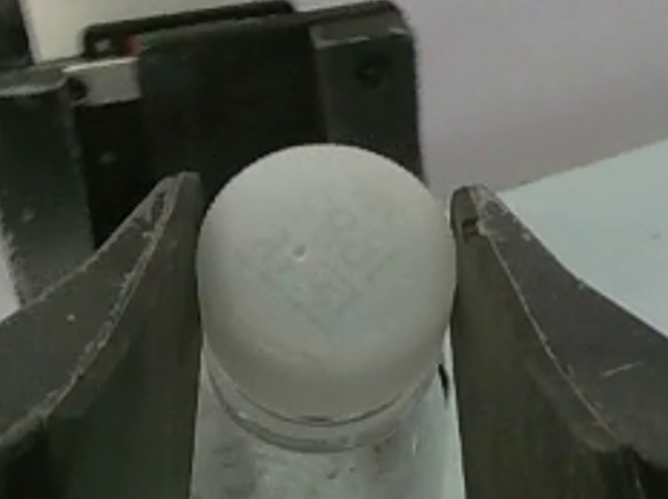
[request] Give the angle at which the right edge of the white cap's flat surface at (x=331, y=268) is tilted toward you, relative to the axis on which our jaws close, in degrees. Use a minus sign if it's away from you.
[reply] 1
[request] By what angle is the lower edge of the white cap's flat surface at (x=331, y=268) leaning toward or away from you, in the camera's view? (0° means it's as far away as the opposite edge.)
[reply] 11° toward me
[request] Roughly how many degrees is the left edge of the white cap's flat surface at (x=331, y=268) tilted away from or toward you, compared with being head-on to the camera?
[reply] 2° away from me
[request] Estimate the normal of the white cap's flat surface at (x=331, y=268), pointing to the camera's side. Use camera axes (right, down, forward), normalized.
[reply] (-0.03, -0.20, -0.98)
